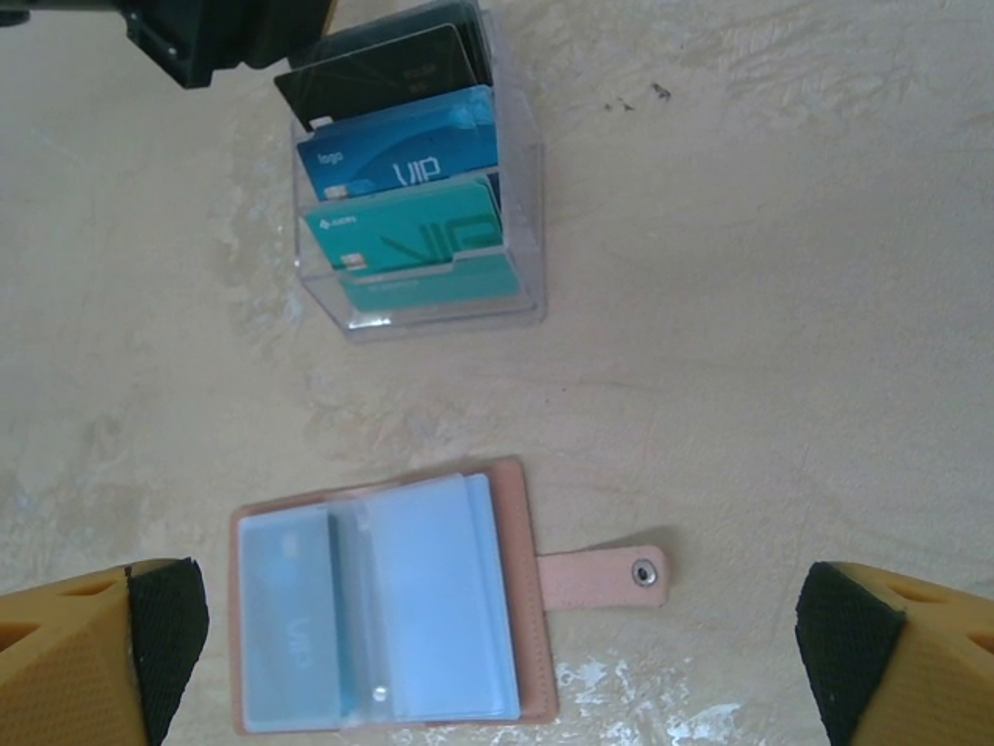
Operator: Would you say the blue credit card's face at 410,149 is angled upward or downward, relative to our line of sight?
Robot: Downward
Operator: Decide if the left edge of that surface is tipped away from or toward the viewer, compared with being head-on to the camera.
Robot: Away from the viewer
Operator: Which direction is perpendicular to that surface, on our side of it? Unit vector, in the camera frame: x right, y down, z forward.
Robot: [-0.22, 0.52, -0.82]
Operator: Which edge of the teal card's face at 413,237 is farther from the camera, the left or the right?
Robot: The left edge
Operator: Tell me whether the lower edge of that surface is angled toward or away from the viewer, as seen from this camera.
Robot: Away from the viewer
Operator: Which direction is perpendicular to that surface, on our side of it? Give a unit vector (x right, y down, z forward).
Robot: [-0.20, 0.66, -0.73]
